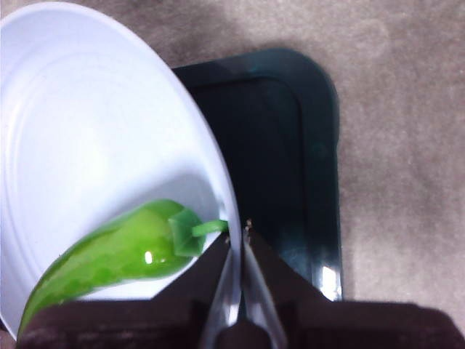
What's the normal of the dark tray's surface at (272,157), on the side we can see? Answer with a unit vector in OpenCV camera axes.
[-0.49, 0.14, -0.86]
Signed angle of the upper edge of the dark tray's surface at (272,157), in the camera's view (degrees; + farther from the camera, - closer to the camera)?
-6
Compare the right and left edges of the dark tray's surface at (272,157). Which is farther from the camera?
Left
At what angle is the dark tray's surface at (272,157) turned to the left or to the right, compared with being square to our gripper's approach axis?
29 degrees left
